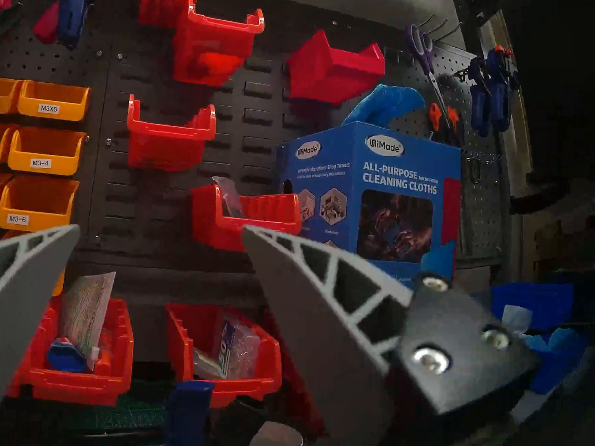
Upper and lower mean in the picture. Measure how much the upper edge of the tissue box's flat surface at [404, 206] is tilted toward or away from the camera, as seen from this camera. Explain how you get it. Normal (right, down, forward): [0.53, 0.06, -0.85]
Result: 0°
